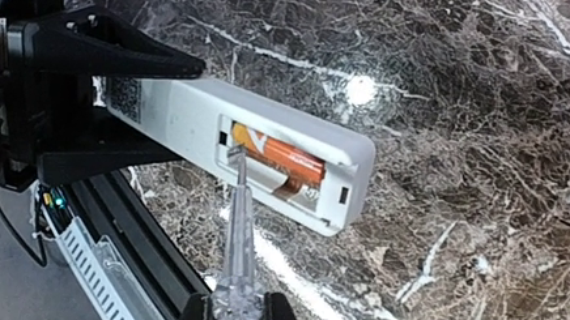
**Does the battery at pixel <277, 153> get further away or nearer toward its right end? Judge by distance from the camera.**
nearer

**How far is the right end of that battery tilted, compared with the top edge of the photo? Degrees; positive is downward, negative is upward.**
27

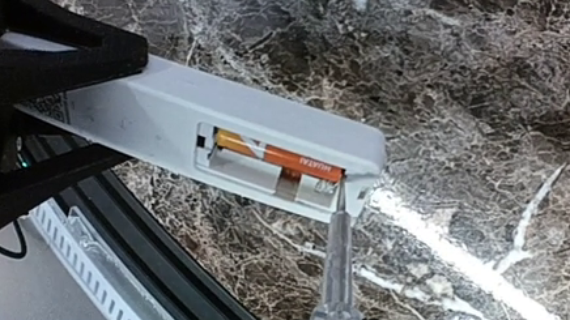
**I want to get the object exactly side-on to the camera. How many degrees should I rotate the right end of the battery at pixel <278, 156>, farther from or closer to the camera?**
turn it 3 deg farther from the camera

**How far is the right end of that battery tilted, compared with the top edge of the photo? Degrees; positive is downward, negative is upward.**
18

